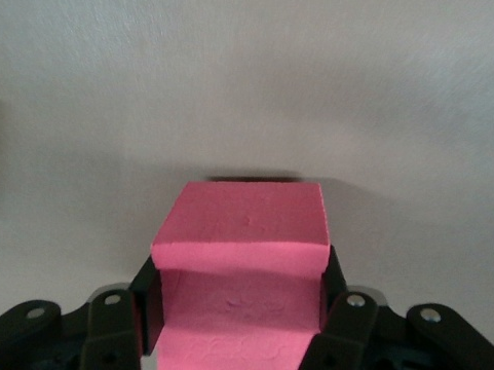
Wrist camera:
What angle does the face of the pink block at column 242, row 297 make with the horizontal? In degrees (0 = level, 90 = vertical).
3 deg.
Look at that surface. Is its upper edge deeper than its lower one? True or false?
False.
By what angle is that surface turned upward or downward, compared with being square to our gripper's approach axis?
7 deg down.
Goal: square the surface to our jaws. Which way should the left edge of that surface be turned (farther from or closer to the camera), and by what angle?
Turn it 1 deg farther from the camera.
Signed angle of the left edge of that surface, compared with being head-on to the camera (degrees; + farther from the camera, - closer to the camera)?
3
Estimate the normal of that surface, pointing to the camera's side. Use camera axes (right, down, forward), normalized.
x=-0.04, y=0.35, z=-0.94
